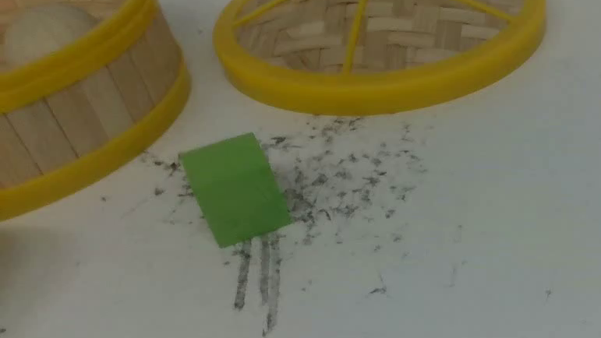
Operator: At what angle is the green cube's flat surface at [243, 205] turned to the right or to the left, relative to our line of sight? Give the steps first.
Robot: Normal (right, down, forward): [0.15, 0.47, -0.87]
Result: right by 6 degrees
